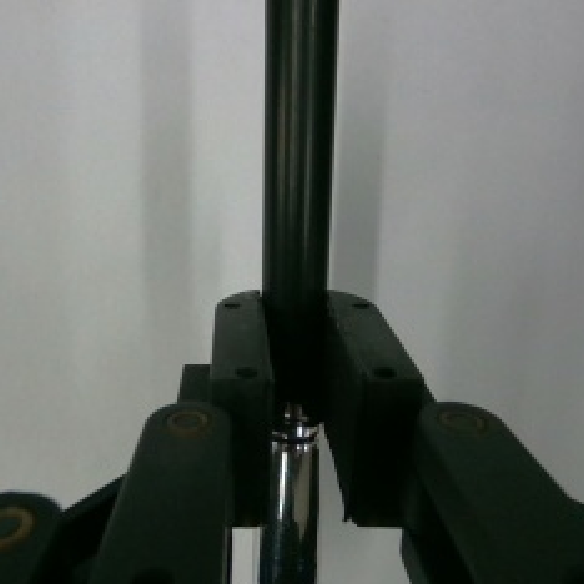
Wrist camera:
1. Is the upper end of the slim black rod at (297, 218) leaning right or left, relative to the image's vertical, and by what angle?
0 degrees.
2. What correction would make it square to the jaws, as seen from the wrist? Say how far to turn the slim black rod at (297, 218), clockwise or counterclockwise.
Turn it clockwise by 1 degree.
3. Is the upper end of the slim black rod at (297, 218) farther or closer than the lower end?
Closer.
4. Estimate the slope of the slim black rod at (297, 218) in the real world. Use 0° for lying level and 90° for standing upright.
7 degrees.
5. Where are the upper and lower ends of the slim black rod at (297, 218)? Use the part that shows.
(297, 0) and (297, 415)
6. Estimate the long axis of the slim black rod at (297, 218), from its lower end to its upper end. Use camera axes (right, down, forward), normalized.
[0.00, -0.96, -0.28]
